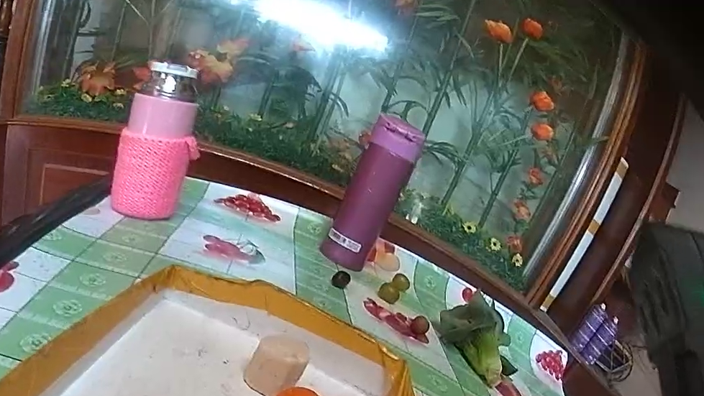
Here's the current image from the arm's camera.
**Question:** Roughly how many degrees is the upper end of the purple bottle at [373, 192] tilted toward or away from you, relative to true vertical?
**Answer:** away by 1°

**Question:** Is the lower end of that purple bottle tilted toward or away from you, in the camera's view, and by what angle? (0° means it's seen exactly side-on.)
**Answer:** away by 5°

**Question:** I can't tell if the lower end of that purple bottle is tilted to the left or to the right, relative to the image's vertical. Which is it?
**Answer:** left

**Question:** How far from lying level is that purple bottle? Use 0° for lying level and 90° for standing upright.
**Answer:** 86°

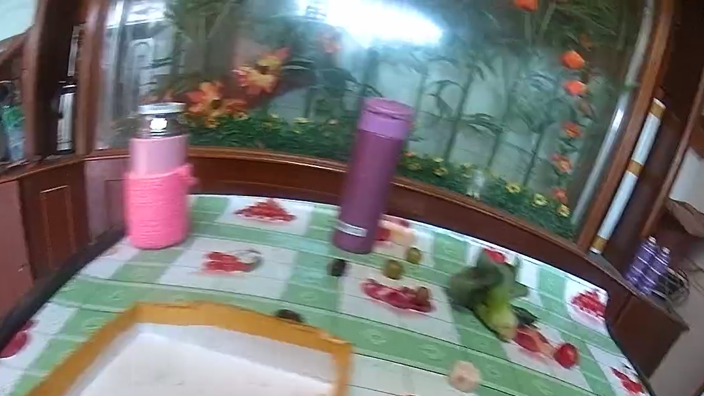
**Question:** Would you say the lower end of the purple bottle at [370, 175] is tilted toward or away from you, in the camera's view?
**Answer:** away

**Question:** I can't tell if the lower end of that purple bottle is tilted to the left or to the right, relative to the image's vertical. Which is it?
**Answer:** left

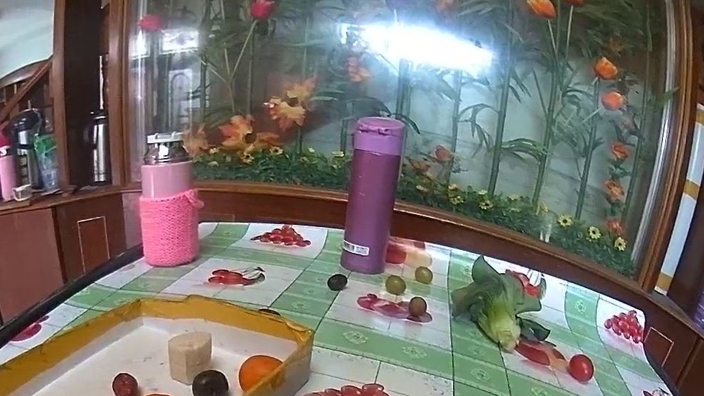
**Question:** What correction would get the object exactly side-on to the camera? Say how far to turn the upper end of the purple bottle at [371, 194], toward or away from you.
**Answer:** turn it away from me by 8°

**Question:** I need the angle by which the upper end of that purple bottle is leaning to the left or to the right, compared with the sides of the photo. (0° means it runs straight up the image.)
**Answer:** right by 7°

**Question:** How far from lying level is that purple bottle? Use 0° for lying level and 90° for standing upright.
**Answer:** 89°

